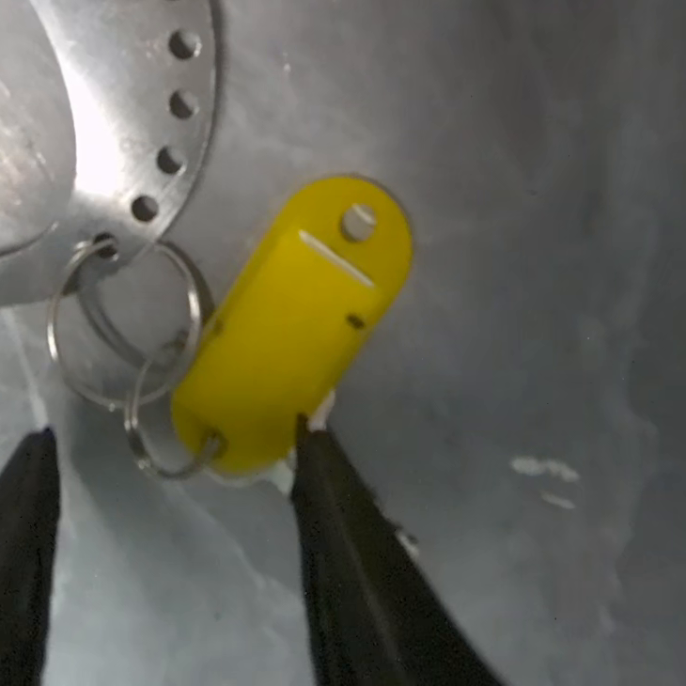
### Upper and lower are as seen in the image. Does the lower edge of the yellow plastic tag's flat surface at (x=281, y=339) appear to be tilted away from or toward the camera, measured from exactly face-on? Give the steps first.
Normal (right, down, forward): x=0.19, y=0.47, z=-0.86
Result: away from the camera

